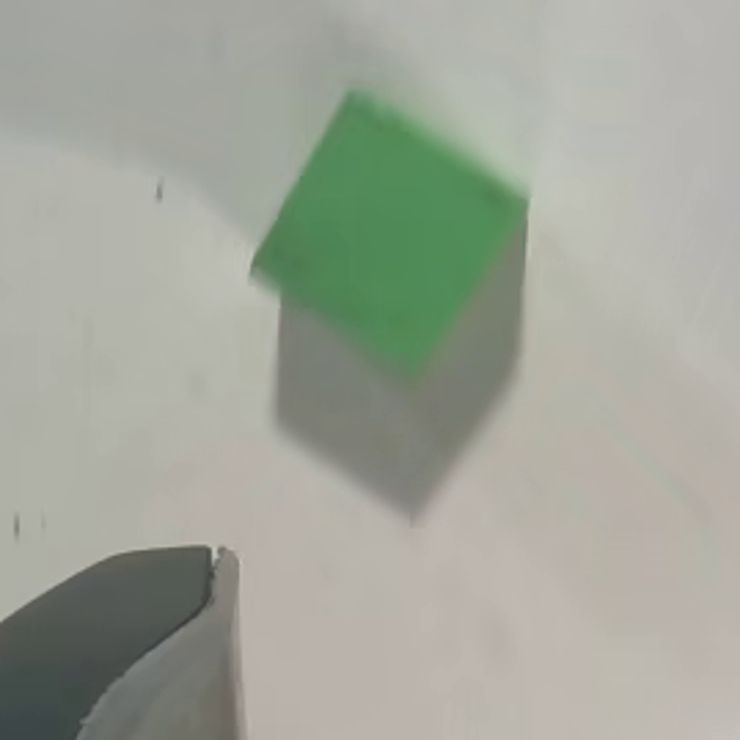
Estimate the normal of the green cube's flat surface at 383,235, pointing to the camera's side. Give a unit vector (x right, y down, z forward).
[-0.10, 0.04, -0.99]
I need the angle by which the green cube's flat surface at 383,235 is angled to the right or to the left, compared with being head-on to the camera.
To the left by 5°.
